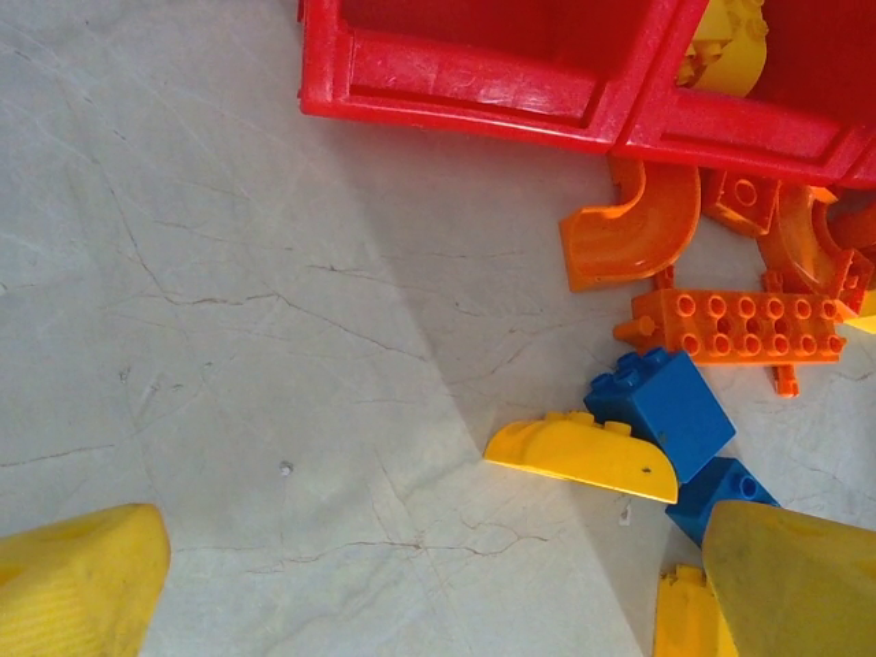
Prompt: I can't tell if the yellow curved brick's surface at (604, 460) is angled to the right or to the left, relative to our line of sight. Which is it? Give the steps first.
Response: Normal (right, down, forward): x=0.30, y=-0.16, z=-0.94
Result: right

